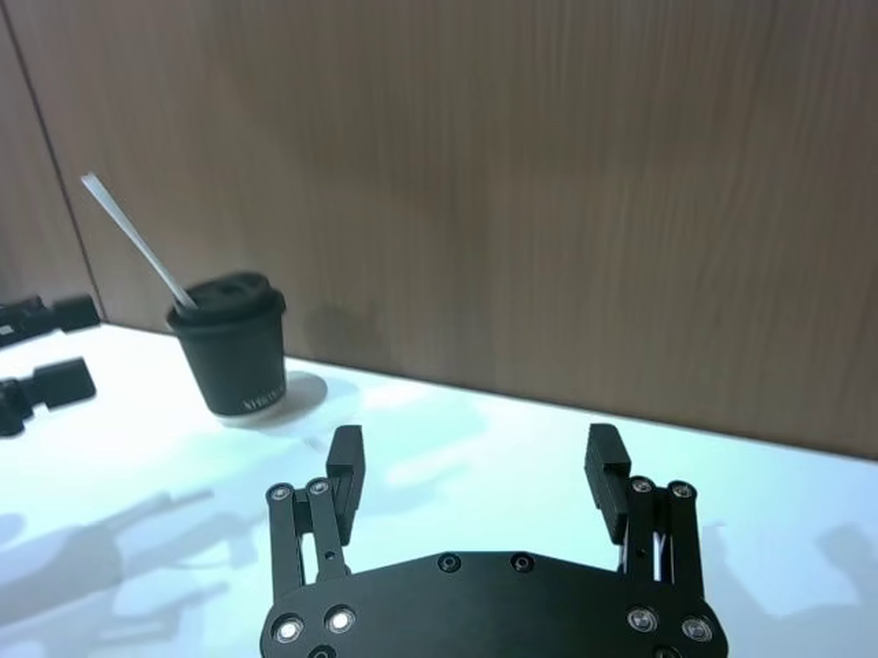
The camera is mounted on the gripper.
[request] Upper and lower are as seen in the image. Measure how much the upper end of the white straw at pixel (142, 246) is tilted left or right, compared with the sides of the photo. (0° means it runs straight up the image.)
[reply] 38 degrees left
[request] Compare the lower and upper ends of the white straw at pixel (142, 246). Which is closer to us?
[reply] the upper end
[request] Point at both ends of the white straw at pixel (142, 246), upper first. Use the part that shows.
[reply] (85, 175) and (192, 309)
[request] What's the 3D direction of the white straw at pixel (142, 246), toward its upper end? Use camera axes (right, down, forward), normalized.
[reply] (-0.21, -0.65, -0.73)
